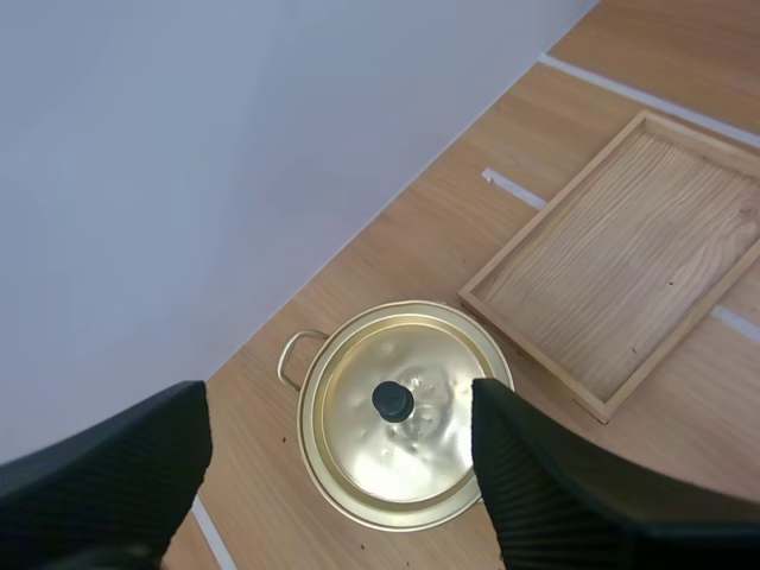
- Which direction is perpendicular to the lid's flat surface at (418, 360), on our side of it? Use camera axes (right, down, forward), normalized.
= [-0.37, -0.43, -0.83]
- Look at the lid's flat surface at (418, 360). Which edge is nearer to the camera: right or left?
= right
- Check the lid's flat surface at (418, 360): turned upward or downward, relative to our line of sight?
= up
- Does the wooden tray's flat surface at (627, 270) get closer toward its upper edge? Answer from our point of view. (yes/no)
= no
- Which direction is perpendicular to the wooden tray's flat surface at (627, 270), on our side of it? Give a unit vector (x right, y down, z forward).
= [-0.32, -0.42, -0.85]
